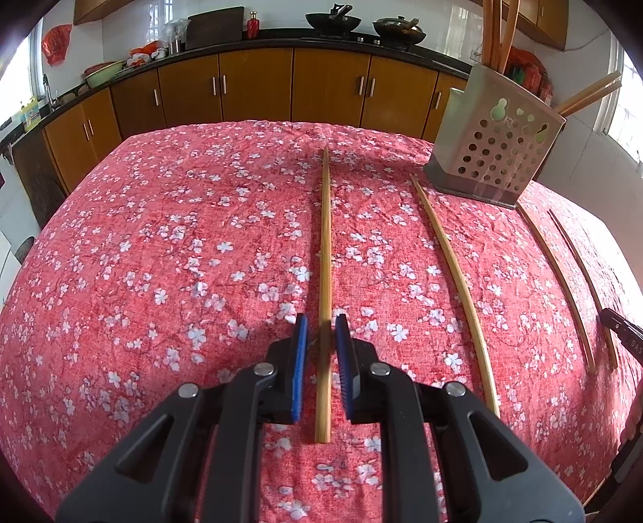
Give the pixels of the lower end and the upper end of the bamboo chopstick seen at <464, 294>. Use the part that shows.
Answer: <494, 418> and <412, 177>
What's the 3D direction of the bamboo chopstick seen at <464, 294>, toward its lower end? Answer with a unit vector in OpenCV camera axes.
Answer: [0.02, 0.78, -0.63]
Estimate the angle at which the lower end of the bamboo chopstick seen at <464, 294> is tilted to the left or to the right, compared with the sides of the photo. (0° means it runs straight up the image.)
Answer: 19 degrees right.
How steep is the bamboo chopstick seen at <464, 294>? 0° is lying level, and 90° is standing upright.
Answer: 1 degree.
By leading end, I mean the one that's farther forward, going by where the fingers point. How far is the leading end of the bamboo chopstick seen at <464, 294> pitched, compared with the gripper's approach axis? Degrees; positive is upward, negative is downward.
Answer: 36
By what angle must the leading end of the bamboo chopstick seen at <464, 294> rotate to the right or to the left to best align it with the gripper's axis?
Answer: Turn it 1 degree right.
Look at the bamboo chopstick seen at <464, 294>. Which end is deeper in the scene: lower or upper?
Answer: Upper.
